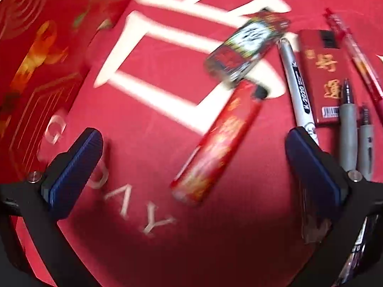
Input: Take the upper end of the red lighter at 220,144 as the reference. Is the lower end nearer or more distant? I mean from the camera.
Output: nearer
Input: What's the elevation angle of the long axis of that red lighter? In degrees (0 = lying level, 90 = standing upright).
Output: 0°
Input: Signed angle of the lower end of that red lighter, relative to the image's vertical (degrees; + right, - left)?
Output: -34
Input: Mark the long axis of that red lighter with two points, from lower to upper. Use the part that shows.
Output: 179,201 and 258,84
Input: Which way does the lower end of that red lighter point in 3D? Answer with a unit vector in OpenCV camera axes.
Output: x=-0.57, y=0.81, z=-0.10
